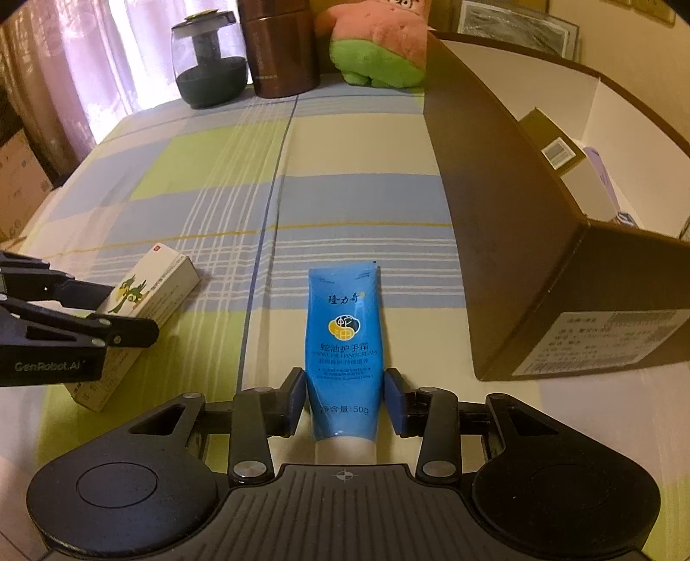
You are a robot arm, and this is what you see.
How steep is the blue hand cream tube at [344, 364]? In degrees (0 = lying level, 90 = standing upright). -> 7°.
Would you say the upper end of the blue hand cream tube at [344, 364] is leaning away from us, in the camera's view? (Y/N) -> Y
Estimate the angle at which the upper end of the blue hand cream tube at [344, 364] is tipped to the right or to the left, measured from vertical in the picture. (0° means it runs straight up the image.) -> 2° left.
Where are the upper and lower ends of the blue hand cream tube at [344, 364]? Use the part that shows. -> [340, 263] and [348, 464]
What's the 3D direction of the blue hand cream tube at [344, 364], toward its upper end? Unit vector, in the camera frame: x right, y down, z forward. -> x=-0.04, y=-0.72, z=0.70
